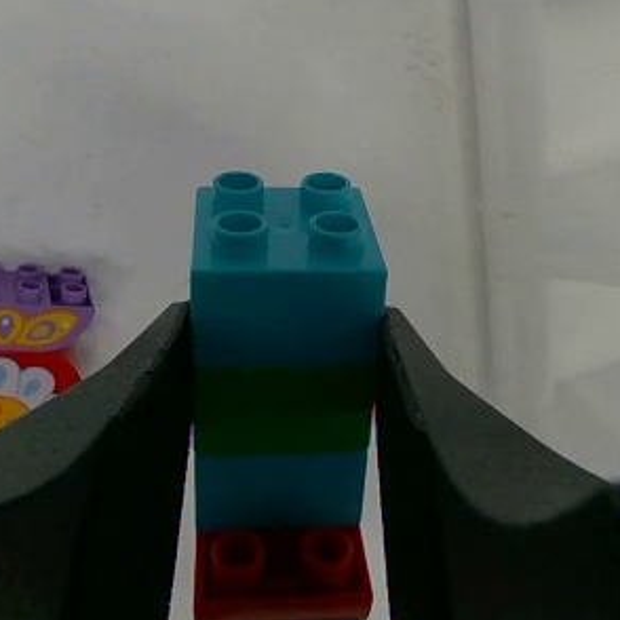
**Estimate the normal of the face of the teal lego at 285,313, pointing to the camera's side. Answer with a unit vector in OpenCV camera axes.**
[0.09, 0.52, -0.85]

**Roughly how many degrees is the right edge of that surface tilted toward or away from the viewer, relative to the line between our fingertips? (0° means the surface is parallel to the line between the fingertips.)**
Away from the viewer by 6 degrees

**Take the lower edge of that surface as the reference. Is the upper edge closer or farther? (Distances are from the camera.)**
Closer

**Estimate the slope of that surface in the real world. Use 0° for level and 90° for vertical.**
15 degrees

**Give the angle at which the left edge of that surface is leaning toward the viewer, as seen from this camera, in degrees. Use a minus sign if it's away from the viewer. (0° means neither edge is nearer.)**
4

